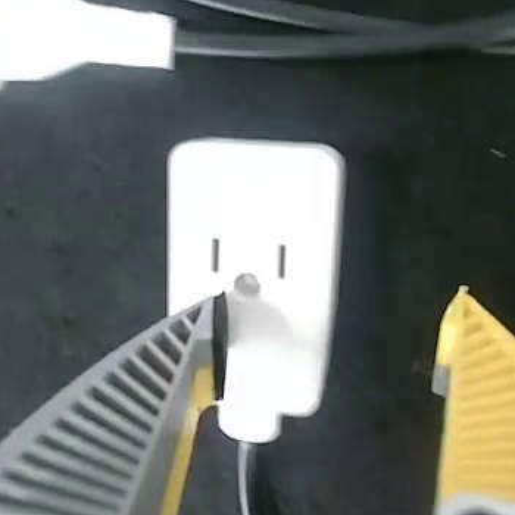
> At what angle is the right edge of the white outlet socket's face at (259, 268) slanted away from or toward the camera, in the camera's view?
toward by 7°
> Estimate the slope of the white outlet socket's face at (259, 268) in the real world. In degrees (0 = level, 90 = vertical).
4°
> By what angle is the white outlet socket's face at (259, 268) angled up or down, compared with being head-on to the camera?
down by 13°
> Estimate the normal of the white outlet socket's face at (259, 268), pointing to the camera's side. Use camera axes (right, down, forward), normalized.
[-0.12, 0.20, -0.97]
